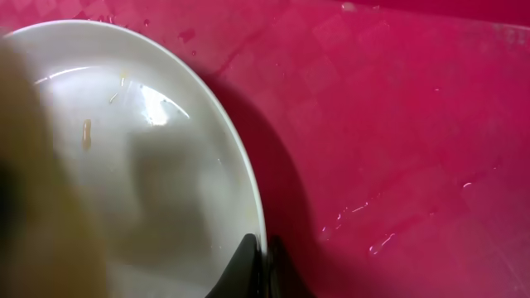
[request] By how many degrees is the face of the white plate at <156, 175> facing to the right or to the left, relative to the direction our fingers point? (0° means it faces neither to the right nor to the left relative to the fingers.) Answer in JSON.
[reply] {"direction": "left", "degrees": 14}
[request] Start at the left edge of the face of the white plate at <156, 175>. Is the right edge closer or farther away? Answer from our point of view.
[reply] closer
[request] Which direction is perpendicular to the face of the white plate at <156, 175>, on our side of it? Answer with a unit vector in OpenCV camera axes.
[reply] (-0.21, -0.04, -0.98)
